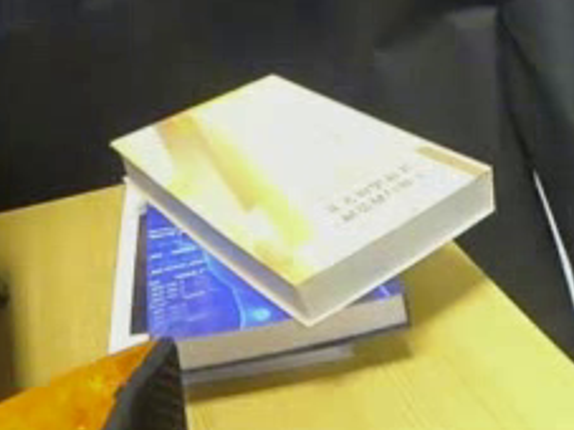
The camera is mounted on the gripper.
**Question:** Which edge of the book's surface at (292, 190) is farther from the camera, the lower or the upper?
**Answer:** Upper.

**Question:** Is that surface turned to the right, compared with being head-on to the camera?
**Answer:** No.

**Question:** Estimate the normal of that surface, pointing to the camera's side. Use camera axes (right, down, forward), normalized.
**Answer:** (-0.24, -0.75, -0.61)

